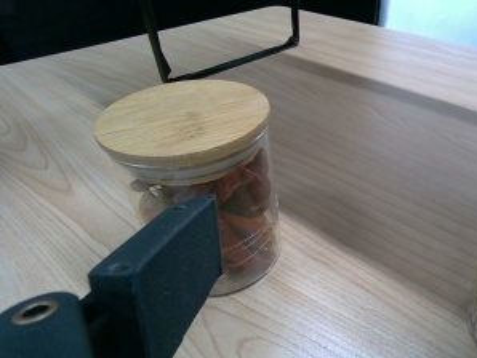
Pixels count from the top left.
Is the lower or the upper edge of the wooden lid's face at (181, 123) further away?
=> the upper edge
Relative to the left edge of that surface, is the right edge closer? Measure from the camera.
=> yes
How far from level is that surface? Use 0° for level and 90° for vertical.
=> 1°
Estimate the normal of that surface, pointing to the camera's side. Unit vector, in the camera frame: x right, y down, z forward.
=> x=-0.15, y=-0.79, z=-0.60
